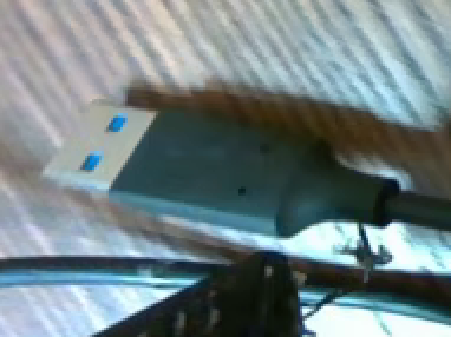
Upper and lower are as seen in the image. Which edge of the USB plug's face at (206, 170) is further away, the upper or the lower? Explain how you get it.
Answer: Normal (right, down, forward): x=-0.61, y=-0.21, z=-0.77
Result: upper
